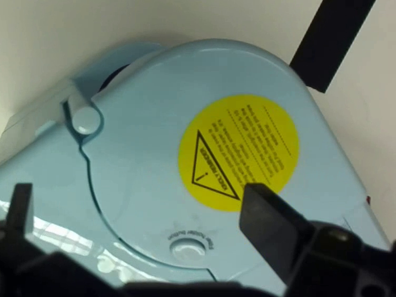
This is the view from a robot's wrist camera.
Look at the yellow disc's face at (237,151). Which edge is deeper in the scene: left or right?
Right
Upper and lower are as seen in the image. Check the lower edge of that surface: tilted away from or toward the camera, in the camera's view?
Away
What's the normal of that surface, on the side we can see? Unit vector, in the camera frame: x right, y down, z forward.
x=0.38, y=0.22, z=-0.90
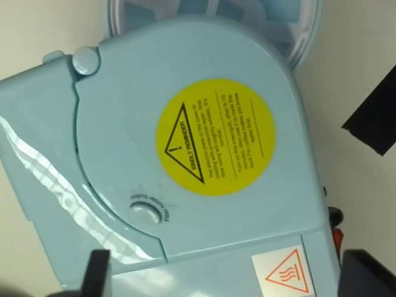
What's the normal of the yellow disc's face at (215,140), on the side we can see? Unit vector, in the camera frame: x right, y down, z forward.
x=-0.01, y=0.18, z=-0.98
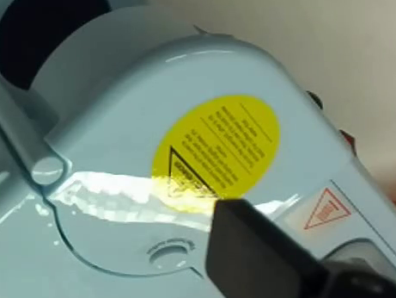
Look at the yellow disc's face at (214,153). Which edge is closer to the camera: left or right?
Left
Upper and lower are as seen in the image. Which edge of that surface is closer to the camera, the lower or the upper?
Upper
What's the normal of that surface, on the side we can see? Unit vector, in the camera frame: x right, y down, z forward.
x=0.54, y=0.47, z=-0.69
